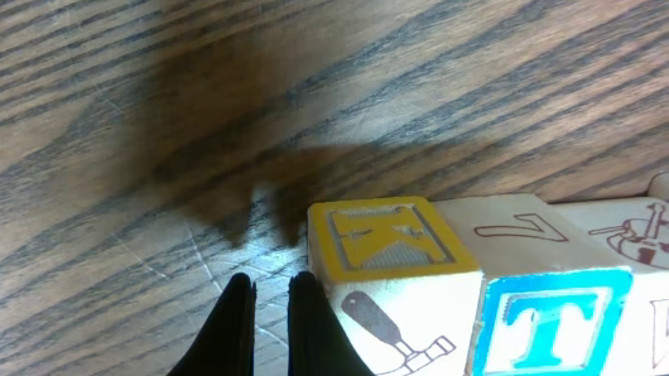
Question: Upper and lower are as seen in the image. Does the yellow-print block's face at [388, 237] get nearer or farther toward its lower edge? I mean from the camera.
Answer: nearer

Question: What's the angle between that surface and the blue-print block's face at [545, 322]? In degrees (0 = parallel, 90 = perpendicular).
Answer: 82 degrees

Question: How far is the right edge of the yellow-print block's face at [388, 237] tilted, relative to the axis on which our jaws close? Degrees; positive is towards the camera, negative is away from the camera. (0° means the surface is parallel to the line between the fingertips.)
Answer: 4

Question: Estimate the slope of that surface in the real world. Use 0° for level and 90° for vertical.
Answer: 86 degrees

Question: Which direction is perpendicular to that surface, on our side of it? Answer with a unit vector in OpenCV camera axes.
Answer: x=0.02, y=-0.85, z=-0.52

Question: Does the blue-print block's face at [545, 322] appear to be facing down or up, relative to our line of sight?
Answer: down

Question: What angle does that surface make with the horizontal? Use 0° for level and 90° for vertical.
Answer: 4 degrees

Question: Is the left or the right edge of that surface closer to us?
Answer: left

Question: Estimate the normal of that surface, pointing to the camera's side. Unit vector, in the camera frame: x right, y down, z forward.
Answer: x=0.19, y=0.40, z=-0.90

